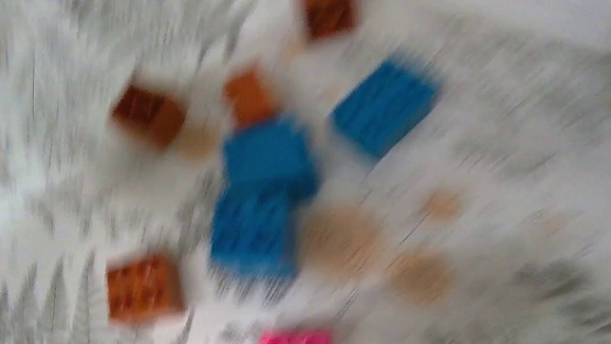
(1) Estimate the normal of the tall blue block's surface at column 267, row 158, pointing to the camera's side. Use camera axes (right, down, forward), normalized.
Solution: x=-0.17, y=-0.47, z=-0.87
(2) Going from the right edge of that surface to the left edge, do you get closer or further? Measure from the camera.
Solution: further
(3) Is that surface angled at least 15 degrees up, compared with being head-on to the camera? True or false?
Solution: true
